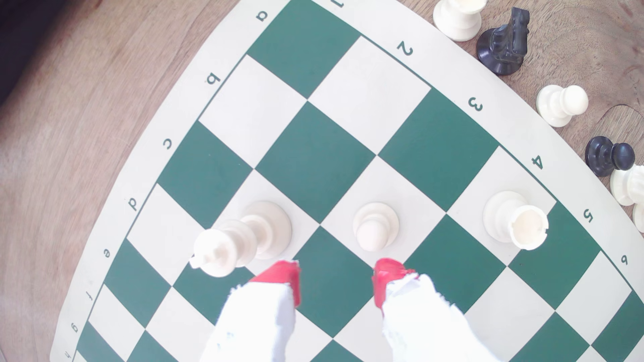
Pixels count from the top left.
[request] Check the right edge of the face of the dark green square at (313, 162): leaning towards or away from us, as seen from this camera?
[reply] Towards.
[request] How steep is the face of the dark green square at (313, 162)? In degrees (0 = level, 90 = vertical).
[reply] 0 degrees.
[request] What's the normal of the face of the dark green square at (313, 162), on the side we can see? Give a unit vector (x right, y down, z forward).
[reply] [-0.18, 0.04, -0.98]
